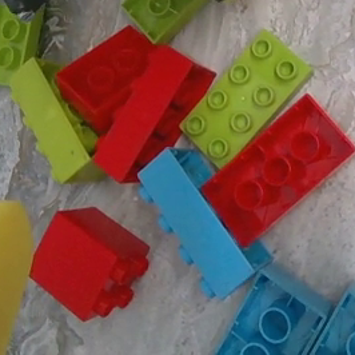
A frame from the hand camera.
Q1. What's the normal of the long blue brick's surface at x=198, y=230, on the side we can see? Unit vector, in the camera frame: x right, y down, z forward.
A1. (-0.42, 0.02, -0.91)

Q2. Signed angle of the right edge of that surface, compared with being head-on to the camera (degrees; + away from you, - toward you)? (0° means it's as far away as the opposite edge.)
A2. -23

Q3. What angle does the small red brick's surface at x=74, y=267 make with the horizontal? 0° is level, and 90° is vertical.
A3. 0 deg

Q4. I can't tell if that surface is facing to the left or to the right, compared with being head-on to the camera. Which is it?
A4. left

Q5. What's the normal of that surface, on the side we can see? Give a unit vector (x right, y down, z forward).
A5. (-0.42, 0.01, -0.91)

